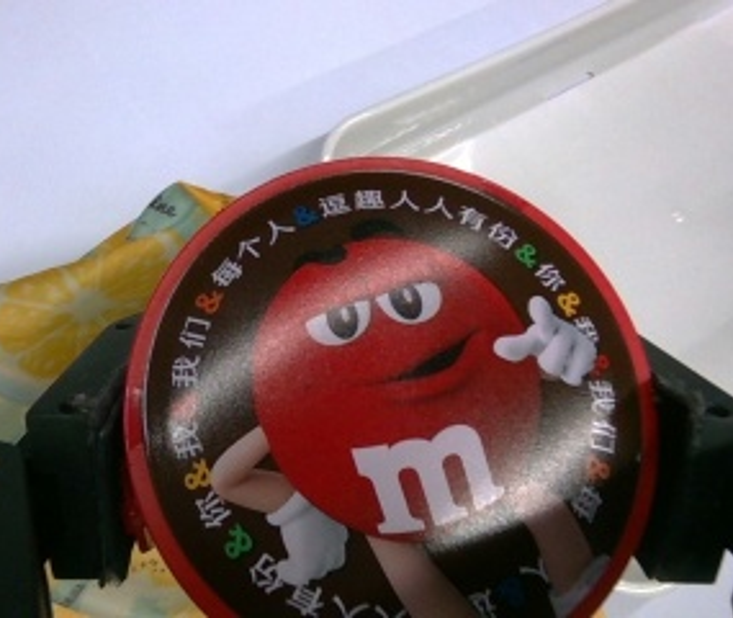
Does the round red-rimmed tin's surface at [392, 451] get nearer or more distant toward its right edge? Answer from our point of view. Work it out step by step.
Normal (right, down, forward): x=0.15, y=-0.20, z=-0.97
Result: more distant
